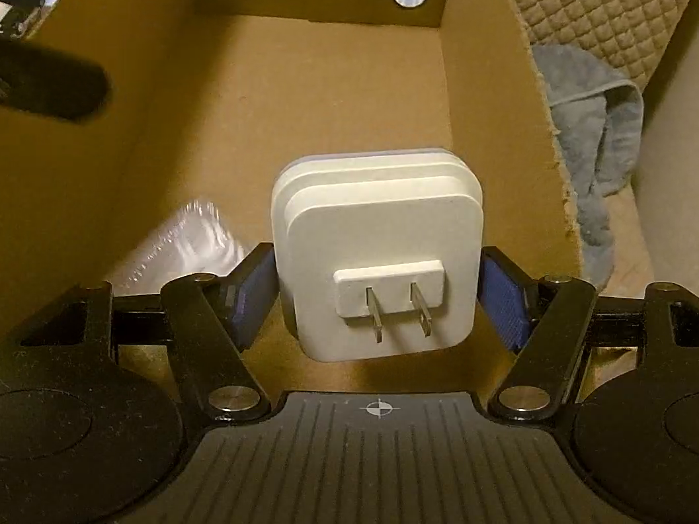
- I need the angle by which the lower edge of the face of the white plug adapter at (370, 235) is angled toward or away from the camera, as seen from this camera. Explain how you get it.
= Normal (right, down, forward): [0.05, 0.46, -0.88]
Result: Away by 25°.
